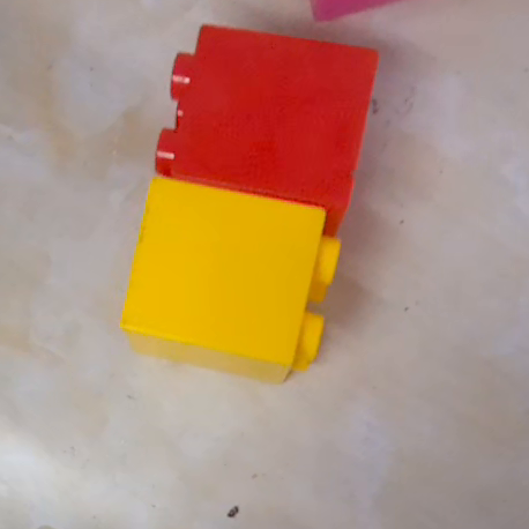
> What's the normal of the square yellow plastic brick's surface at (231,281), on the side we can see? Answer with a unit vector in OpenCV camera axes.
(0.03, -0.25, -0.97)
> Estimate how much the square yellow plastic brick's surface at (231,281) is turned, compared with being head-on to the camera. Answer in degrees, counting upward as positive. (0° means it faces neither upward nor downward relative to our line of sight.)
14
